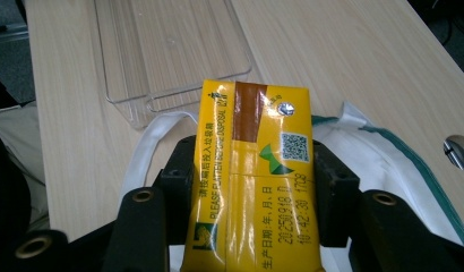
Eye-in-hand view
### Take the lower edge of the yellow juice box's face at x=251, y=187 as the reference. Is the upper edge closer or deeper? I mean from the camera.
Deeper

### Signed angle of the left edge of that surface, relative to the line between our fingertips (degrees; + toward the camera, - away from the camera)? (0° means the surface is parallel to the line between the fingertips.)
0

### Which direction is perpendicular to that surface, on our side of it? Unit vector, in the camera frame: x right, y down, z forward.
(0.04, -0.37, -0.93)

